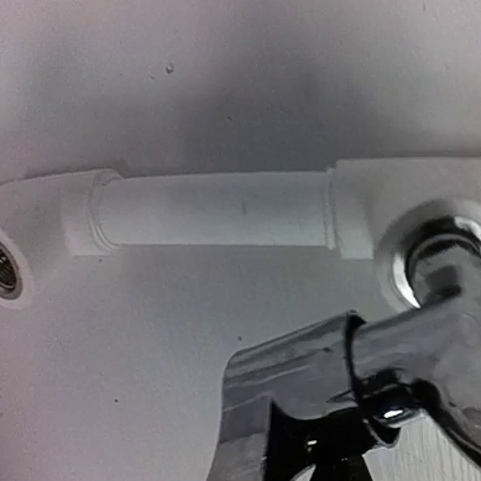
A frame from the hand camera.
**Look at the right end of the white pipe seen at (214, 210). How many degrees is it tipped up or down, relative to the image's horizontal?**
1° up

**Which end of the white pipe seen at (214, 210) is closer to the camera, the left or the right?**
right

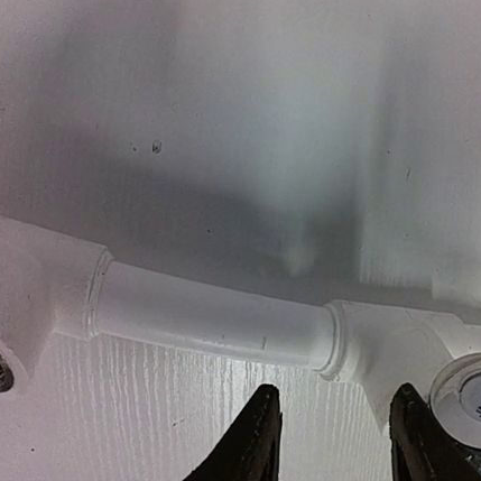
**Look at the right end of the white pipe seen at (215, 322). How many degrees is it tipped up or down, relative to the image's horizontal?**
12° down

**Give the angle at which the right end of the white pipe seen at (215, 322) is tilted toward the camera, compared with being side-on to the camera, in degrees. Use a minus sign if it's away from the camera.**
-9

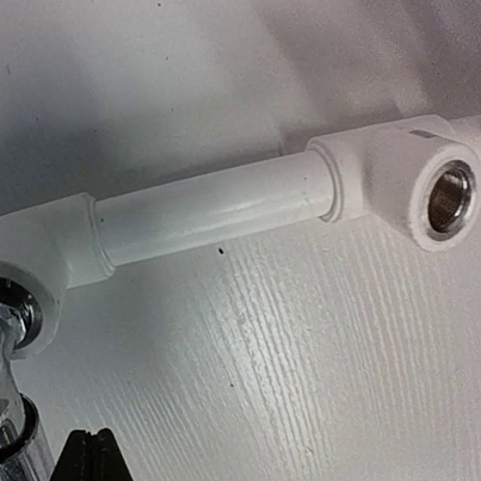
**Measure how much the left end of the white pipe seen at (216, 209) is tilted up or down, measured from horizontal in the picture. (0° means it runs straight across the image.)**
14° down

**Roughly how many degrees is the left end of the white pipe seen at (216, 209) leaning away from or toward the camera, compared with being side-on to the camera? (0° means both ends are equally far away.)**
8° toward

